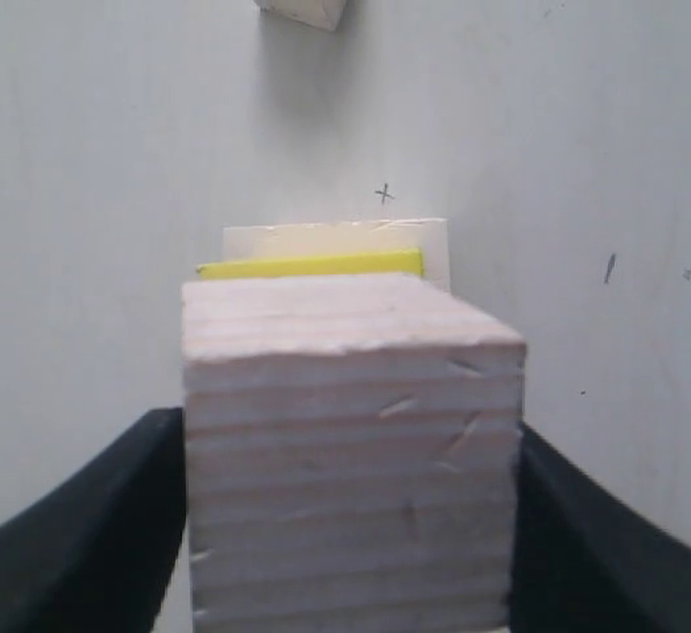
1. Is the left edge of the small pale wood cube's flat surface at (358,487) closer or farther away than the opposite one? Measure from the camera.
closer
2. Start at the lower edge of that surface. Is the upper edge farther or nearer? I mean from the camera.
nearer
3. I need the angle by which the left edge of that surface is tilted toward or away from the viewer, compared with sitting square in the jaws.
toward by 11°
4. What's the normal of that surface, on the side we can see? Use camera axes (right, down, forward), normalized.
x=0.20, y=0.21, z=-0.96
